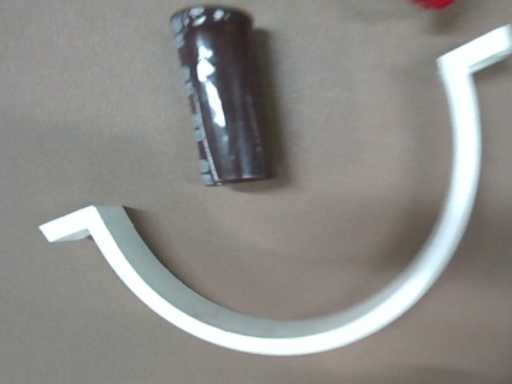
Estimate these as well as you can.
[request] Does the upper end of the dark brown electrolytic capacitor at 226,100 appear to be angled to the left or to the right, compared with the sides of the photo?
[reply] left
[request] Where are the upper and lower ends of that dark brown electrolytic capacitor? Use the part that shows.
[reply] 210,6 and 240,182
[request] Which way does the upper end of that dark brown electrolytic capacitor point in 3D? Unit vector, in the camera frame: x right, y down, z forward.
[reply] [-0.13, -0.99, 0.01]
